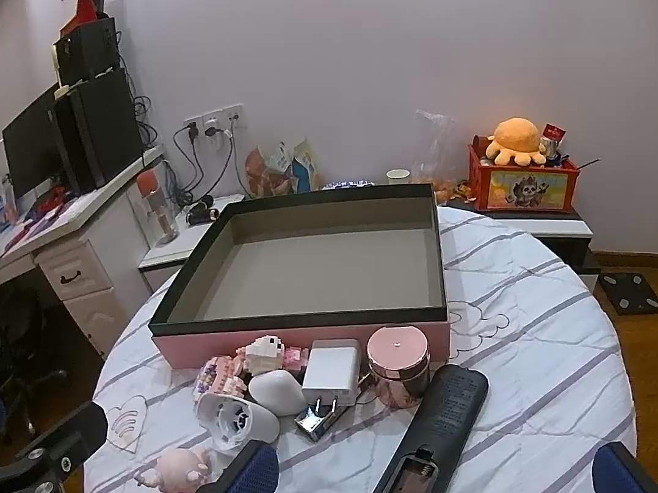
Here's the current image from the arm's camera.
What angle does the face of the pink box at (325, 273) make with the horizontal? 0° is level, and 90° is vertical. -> 1 deg
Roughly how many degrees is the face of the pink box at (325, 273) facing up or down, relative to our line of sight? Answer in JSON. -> {"direction": "up", "degrees": 53}
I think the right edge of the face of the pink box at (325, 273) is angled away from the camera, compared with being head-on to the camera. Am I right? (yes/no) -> no
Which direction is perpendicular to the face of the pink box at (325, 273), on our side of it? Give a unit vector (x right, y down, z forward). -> [-0.18, -0.83, -0.53]
